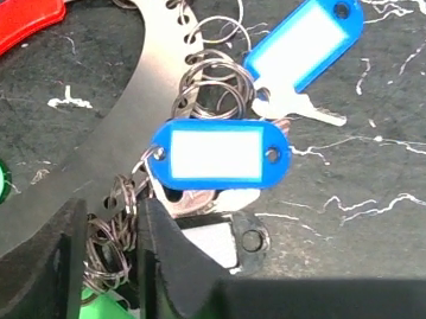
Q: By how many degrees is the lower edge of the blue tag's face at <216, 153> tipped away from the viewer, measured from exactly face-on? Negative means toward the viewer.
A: -2
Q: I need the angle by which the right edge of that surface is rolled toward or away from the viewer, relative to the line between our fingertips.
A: 13 degrees away
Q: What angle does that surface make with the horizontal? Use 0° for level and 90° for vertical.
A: 24 degrees
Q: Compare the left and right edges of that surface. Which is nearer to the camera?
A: Left
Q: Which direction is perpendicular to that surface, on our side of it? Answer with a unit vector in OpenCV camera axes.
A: x=0.37, y=-0.03, z=-0.93
